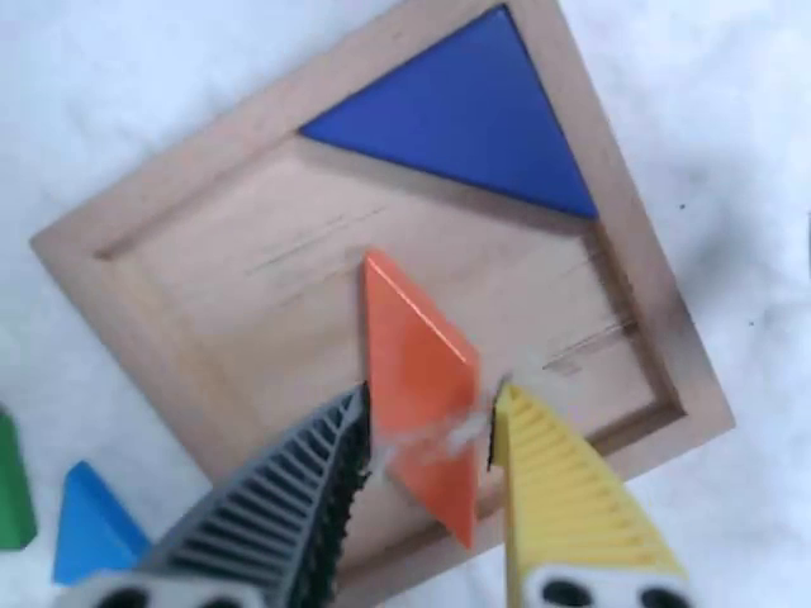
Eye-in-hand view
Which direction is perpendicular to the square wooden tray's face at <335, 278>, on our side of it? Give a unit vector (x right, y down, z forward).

[0.02, 0.26, -0.96]

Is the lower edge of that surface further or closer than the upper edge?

further

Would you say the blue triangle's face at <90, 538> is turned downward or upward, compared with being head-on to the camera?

down

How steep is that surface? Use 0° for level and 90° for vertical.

0°

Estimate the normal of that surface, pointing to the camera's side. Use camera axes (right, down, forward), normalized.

[0.01, 0.25, -0.97]

